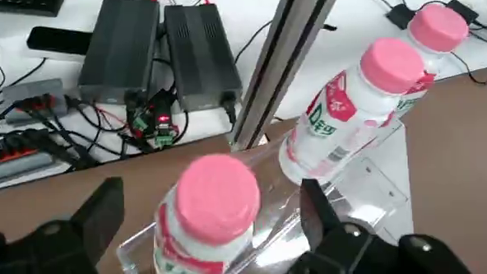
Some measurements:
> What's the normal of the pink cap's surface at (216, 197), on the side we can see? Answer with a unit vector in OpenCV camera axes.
x=0.22, y=-0.41, z=-0.89
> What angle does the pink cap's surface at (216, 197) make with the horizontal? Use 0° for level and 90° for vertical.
3°
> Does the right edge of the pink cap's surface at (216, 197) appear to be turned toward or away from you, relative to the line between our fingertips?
away
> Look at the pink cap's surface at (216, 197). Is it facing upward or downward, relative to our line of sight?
up
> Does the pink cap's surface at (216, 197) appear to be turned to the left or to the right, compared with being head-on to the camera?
right
